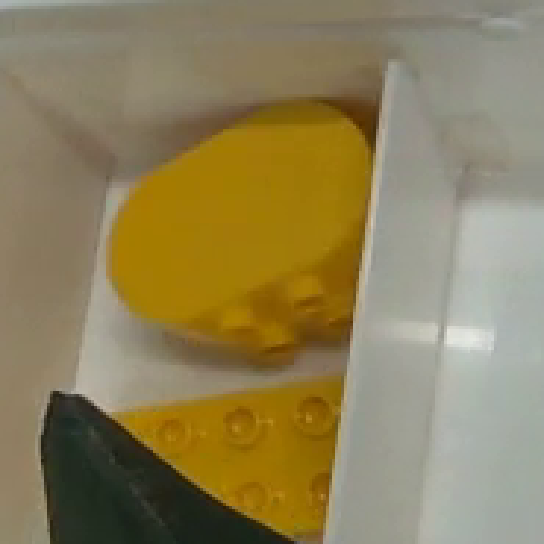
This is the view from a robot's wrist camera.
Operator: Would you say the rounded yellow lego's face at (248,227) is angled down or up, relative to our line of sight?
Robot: Up.
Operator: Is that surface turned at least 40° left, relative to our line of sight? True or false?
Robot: False.
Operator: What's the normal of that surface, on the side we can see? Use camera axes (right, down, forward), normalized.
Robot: (-0.33, -0.19, -0.92)
